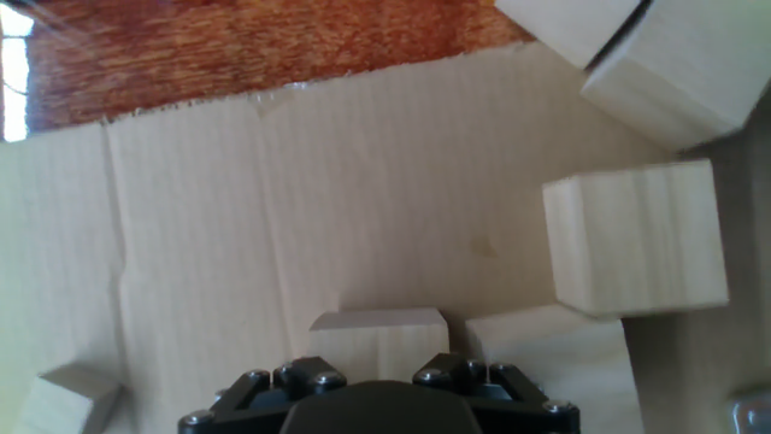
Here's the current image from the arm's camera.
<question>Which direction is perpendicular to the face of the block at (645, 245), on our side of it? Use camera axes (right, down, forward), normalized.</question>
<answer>(-0.02, -0.01, -1.00)</answer>
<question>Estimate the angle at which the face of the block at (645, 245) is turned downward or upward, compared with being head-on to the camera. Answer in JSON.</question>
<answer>{"direction": "down", "degrees": 2}</answer>
